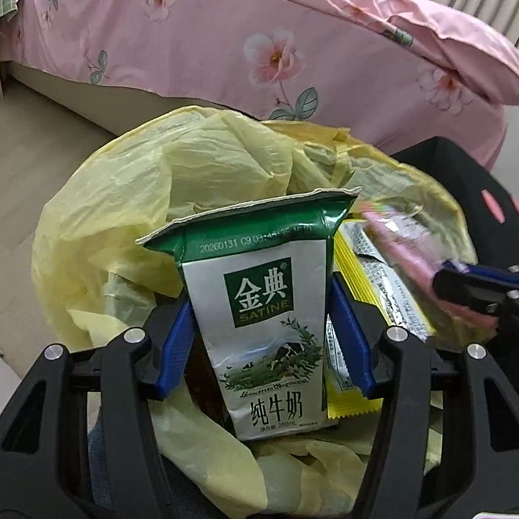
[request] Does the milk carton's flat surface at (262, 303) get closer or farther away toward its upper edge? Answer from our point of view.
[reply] closer
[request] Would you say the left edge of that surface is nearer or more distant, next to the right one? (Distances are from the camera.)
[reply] nearer
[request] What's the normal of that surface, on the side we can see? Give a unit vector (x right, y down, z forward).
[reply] x=0.15, y=0.32, z=-0.94
